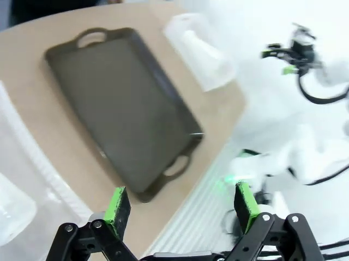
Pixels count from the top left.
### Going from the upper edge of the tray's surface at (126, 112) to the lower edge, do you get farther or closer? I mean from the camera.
Closer.

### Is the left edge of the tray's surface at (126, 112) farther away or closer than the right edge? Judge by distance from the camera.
Closer.

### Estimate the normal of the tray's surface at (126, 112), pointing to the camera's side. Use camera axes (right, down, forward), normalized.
[0.65, -0.29, -0.70]

